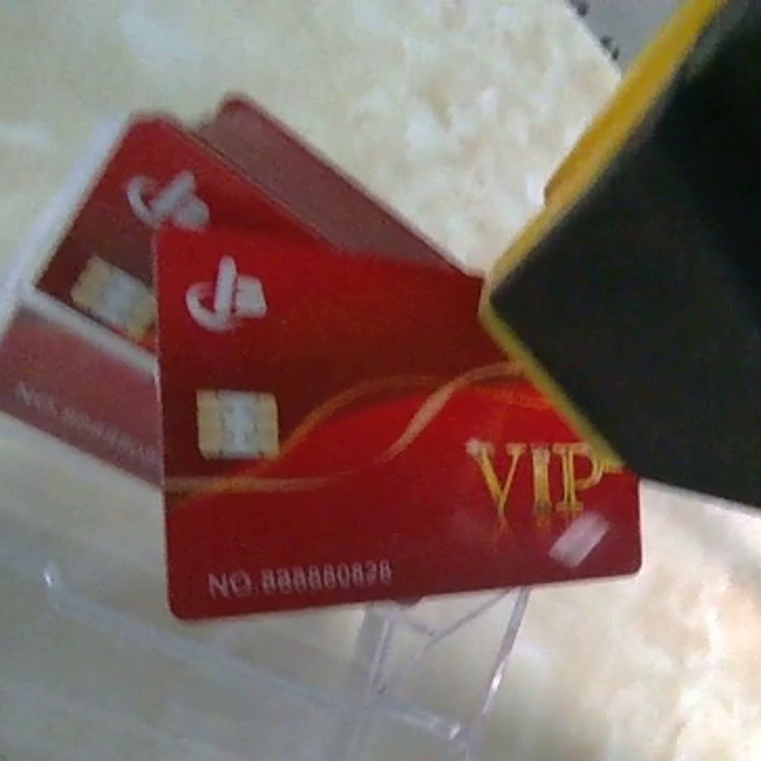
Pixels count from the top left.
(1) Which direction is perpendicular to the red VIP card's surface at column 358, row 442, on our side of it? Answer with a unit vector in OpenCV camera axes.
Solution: [0.42, -0.15, -0.90]
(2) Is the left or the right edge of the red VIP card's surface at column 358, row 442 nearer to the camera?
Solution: Left
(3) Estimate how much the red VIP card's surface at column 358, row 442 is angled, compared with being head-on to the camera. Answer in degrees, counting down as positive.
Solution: -5
